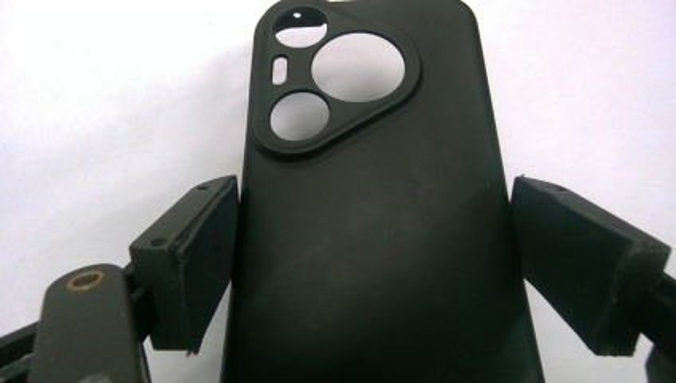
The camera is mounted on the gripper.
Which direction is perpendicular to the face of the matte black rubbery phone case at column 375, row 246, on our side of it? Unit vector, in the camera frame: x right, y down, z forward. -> [-0.08, -0.32, -0.94]
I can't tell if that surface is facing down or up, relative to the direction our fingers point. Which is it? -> Up
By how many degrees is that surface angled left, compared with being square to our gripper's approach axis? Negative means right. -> 6
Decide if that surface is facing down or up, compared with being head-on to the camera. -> Up
